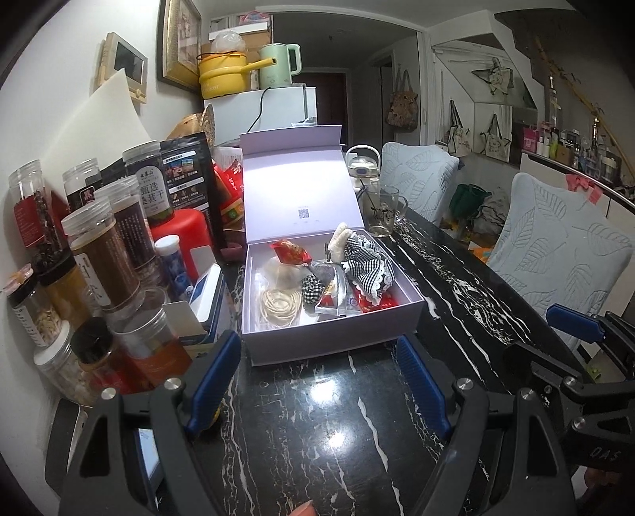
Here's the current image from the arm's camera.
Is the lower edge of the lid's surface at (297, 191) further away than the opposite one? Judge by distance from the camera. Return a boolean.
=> False
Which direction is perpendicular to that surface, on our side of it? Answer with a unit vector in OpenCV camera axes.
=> (0.07, -0.33, -0.94)
